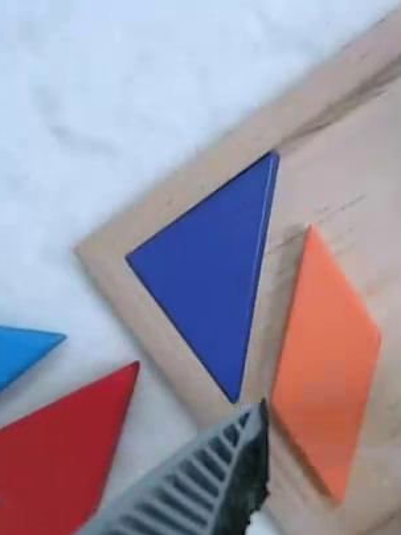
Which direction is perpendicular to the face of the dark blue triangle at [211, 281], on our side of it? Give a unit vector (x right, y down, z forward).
[-0.17, 0.04, -0.99]
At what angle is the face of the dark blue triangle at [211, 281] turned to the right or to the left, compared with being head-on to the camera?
Left by 9°
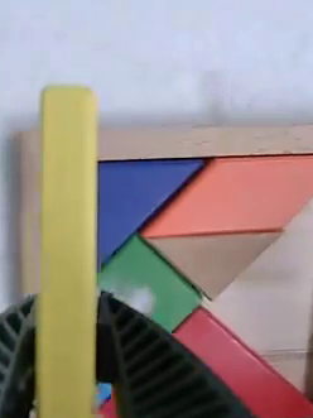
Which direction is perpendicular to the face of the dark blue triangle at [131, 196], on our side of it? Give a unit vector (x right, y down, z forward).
[0.28, 0.15, -0.95]
